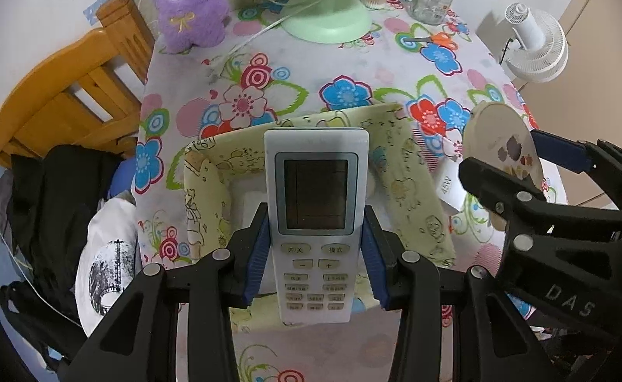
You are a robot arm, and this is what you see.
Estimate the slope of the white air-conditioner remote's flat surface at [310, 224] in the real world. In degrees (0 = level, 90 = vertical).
36 deg

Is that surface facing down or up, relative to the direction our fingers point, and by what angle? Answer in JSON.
{"direction": "up", "degrees": 4}

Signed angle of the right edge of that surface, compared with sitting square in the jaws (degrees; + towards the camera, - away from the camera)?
2

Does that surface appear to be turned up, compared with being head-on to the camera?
no

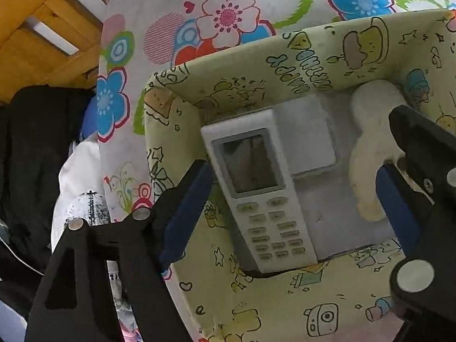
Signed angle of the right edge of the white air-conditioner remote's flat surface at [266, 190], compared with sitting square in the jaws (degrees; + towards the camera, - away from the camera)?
-1

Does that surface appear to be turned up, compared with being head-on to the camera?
no

